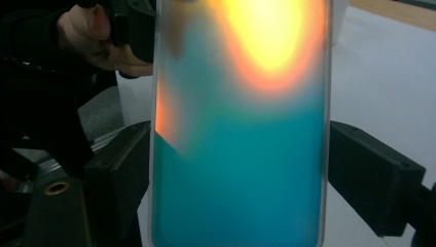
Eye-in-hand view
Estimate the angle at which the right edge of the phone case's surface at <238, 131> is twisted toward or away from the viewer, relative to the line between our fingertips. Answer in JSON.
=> {"direction": "toward", "degrees": 1}
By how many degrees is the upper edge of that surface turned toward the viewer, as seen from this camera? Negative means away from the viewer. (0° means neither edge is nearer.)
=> -3
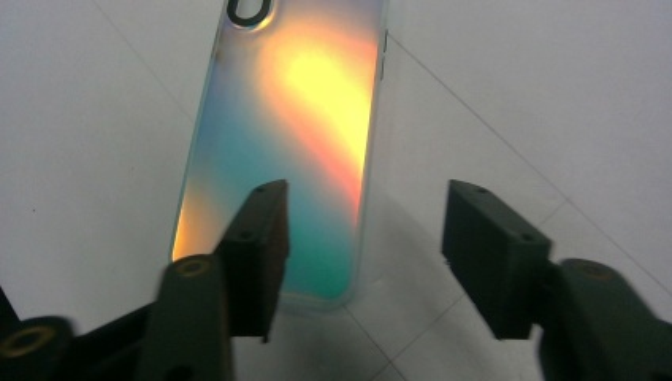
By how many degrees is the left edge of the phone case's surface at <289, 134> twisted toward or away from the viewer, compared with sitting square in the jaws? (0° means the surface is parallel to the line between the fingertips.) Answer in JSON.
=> {"direction": "away", "degrees": 7}
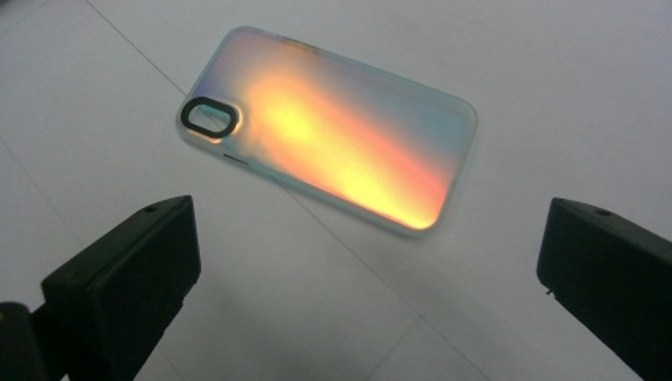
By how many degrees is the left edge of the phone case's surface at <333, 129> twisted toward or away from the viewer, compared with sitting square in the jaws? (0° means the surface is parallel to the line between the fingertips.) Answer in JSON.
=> {"direction": "toward", "degrees": 1}
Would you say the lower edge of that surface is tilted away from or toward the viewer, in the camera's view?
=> Toward
